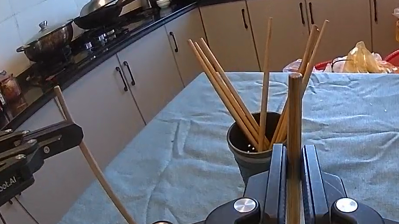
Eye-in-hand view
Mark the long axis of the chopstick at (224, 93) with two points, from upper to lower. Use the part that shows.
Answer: (191, 38) and (259, 147)
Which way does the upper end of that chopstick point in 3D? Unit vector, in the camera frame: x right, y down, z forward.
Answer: [-0.54, -0.84, -0.03]
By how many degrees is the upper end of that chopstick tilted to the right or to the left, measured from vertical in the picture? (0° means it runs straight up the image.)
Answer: 32 degrees left
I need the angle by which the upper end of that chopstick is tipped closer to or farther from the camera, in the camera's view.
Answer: 1 degree closer
